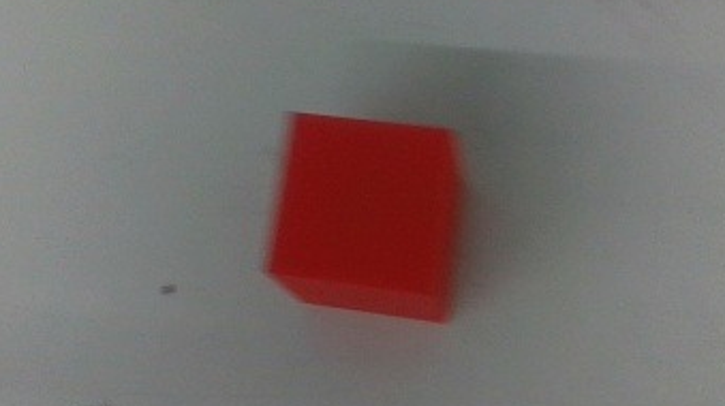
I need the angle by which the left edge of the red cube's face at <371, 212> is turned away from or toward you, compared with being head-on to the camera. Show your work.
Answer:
Normal (right, down, forward): [-0.13, -0.25, -0.96]
Result: 7 degrees away from me
